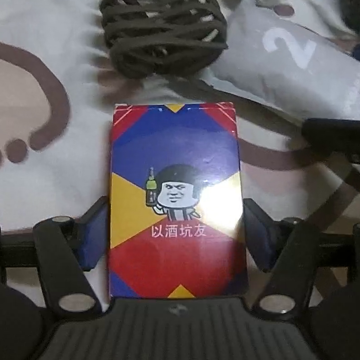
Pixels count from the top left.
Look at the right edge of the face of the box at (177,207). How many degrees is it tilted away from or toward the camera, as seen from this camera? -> Toward by 1°
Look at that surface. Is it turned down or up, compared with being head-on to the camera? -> Up
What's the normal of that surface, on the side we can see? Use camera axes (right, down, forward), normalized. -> (0.00, -0.24, -0.97)
